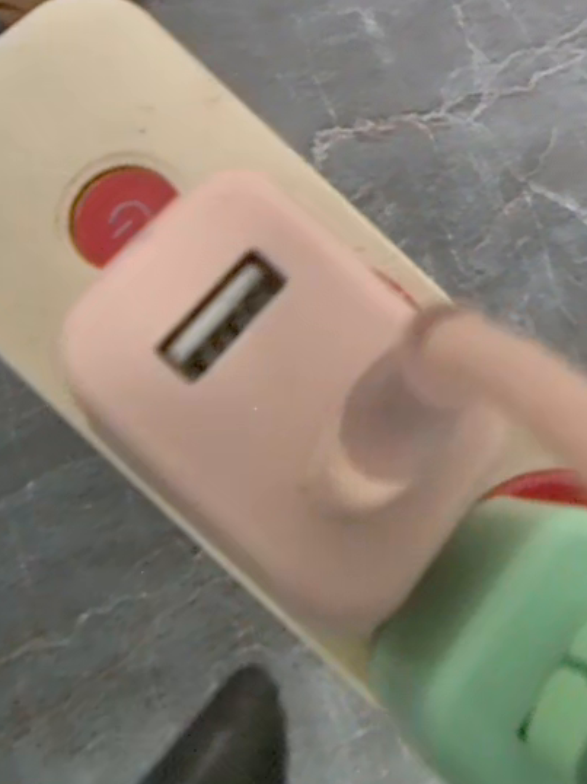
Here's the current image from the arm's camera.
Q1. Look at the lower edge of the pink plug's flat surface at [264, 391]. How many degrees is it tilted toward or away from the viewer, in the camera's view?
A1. toward by 7 deg

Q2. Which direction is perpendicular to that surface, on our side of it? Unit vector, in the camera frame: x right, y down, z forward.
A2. x=0.03, y=-0.12, z=-0.99

